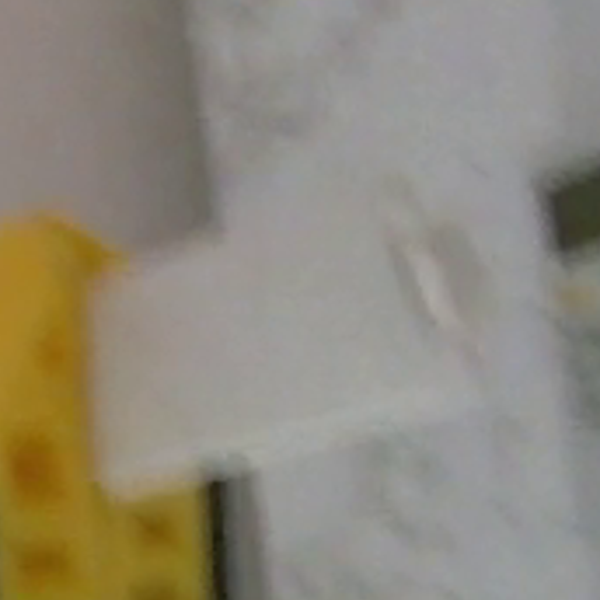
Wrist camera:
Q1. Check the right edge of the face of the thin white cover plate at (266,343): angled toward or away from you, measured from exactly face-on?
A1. toward

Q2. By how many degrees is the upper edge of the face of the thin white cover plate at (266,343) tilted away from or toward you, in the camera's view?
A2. 2 degrees toward

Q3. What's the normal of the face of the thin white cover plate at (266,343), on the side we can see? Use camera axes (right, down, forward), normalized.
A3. (-0.59, 0.01, -0.81)

